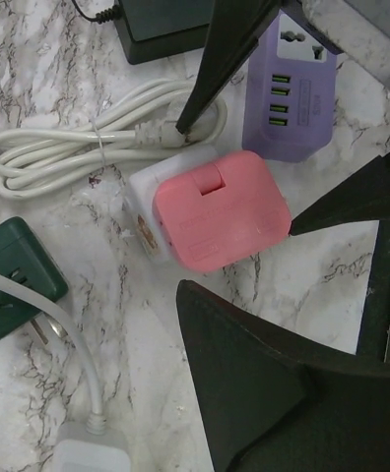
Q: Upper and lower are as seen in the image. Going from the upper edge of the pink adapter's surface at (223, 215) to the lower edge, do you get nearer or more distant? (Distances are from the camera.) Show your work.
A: Normal (right, down, forward): [0.23, -0.15, -0.96]
Result: nearer
